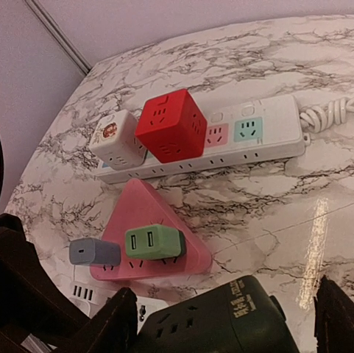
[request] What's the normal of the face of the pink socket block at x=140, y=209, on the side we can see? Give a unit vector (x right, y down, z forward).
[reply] [-0.47, -0.34, -0.82]
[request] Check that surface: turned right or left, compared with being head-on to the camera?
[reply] Left
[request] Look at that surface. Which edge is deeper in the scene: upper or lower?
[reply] The upper edge
